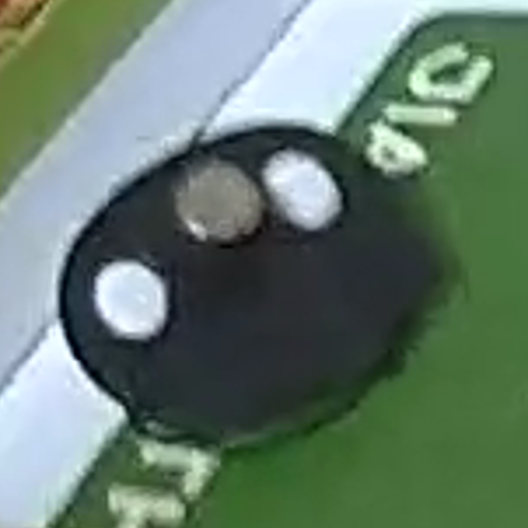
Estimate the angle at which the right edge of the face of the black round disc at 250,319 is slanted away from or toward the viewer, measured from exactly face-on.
1° toward.
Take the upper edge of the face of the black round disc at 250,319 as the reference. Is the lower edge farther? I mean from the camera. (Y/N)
N
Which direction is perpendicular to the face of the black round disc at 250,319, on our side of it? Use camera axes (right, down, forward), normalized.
(-0.01, -0.55, -0.83)
